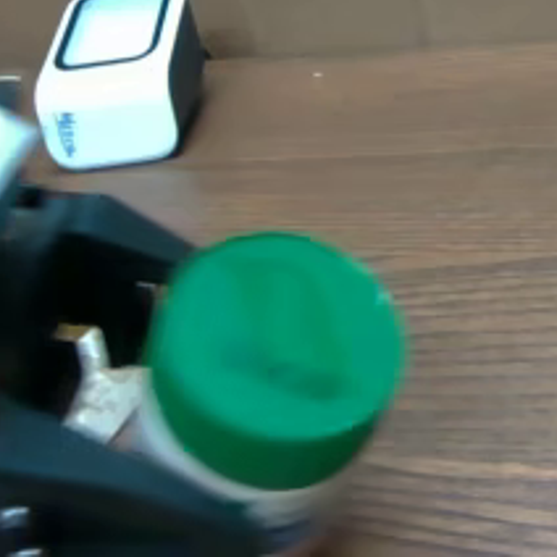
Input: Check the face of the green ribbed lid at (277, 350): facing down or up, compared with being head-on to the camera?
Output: up
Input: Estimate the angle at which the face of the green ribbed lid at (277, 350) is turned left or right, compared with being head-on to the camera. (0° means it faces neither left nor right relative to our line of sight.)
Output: right by 10°
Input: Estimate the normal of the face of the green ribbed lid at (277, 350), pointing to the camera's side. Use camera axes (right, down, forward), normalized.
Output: [0.15, -0.59, -0.79]
